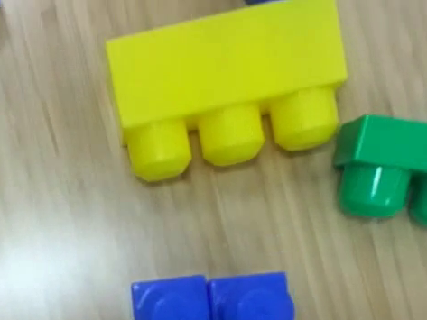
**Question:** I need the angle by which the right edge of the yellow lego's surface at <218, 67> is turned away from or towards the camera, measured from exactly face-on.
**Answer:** 10 deg away from the camera

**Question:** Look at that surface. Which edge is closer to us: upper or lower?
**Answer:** the lower edge

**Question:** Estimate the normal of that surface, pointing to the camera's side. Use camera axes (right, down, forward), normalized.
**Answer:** x=0.16, y=-0.16, z=-0.97

